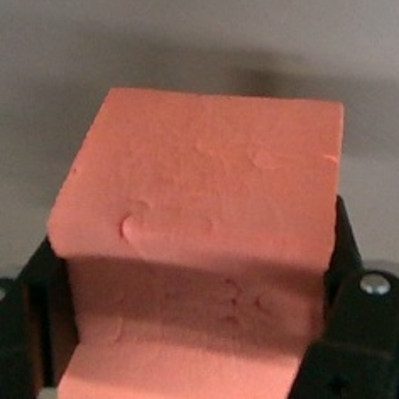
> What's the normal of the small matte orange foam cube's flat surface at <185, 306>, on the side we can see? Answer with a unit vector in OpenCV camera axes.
(-0.18, 0.57, -0.80)
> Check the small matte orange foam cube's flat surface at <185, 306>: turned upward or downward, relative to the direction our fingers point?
downward
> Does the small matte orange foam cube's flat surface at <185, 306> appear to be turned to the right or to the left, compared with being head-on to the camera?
to the left
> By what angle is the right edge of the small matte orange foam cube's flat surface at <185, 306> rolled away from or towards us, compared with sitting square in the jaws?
towards us by 7 deg
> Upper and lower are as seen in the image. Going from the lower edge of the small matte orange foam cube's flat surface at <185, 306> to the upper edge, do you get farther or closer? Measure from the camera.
closer
